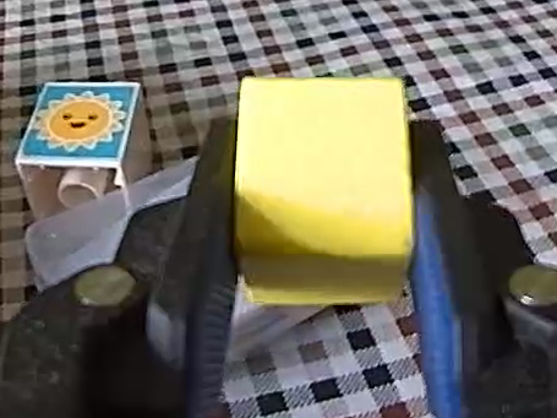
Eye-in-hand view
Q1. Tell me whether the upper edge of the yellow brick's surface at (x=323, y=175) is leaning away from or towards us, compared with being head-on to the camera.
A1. away

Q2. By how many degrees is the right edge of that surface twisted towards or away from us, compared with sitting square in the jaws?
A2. towards by 3 degrees

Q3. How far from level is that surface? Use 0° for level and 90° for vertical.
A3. 26 degrees

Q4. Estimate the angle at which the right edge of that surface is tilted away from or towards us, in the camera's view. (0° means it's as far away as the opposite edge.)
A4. towards by 2 degrees

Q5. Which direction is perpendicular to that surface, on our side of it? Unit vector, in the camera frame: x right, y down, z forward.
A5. x=-0.09, y=-0.27, z=-0.96

